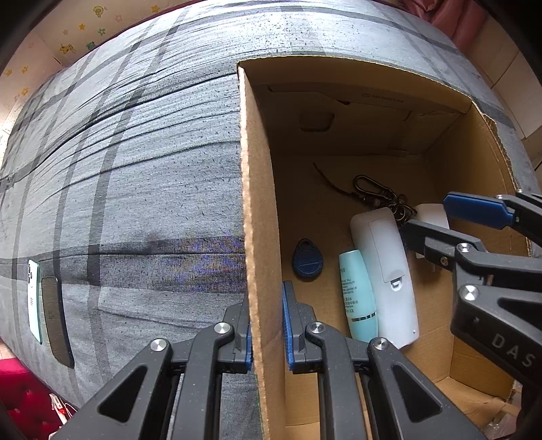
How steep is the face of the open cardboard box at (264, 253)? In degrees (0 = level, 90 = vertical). 77 degrees.
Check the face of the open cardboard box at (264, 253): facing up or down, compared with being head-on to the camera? Up.
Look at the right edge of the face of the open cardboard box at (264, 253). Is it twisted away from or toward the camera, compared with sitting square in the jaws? Away.
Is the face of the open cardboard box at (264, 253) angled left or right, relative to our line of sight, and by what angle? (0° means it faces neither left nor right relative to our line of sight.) 72 degrees right.
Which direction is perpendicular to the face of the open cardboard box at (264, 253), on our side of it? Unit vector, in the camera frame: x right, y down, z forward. x=0.95, y=-0.15, z=-0.26
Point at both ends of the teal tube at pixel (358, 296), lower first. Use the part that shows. (365, 342) and (348, 251)
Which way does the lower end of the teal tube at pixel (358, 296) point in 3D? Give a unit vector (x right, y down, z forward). x=0.18, y=0.92, z=-0.34
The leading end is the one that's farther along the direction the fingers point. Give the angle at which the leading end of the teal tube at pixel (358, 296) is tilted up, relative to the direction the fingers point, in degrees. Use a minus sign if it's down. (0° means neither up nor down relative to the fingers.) 58
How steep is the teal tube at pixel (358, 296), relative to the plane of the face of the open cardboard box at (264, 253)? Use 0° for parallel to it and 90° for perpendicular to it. 7 degrees.
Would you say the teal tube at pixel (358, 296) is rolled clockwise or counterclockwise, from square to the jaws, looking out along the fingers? Counterclockwise.
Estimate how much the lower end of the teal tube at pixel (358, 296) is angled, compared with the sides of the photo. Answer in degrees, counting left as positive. -11
